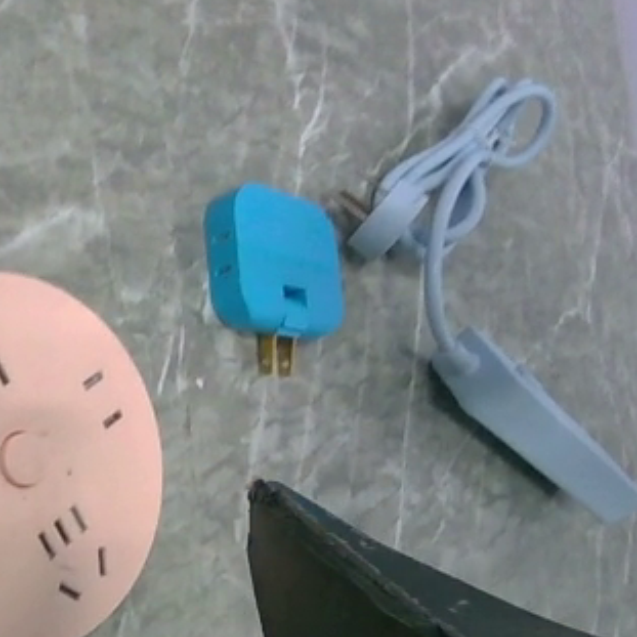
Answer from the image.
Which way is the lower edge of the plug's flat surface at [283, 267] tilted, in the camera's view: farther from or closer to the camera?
closer to the camera
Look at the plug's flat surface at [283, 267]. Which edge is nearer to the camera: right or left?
the left edge
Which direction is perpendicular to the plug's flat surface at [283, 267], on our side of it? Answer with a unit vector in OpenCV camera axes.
[0.81, -0.20, -0.56]
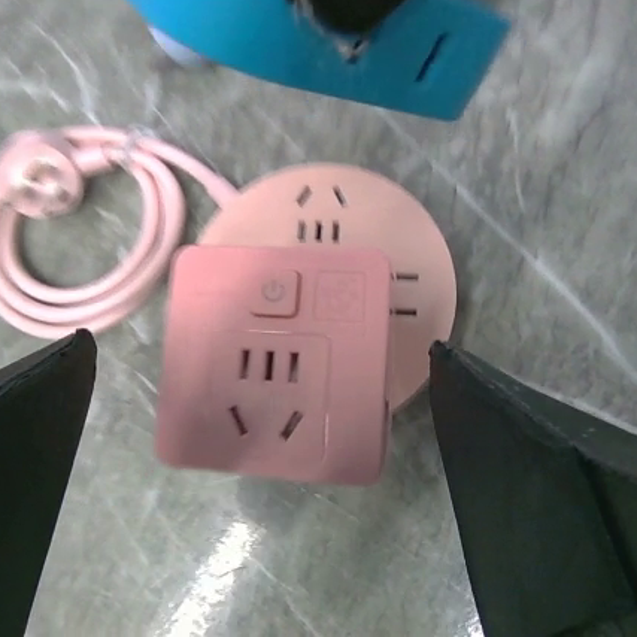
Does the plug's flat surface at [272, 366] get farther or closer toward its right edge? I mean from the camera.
closer
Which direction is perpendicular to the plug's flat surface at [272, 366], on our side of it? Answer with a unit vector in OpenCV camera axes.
[-0.14, -0.16, -0.98]
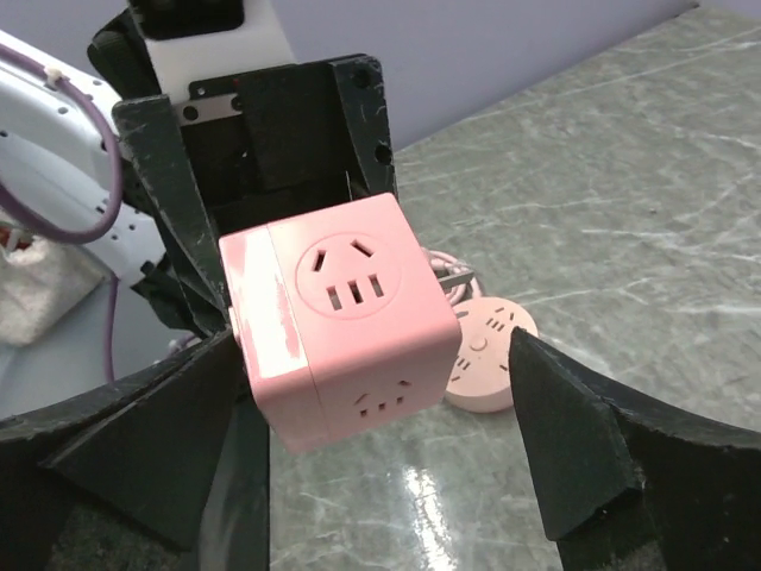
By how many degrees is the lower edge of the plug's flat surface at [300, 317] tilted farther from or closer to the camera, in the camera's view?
closer to the camera by 30 degrees
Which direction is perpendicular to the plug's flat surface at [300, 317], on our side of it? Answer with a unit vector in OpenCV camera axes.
[0.00, -0.54, -0.84]
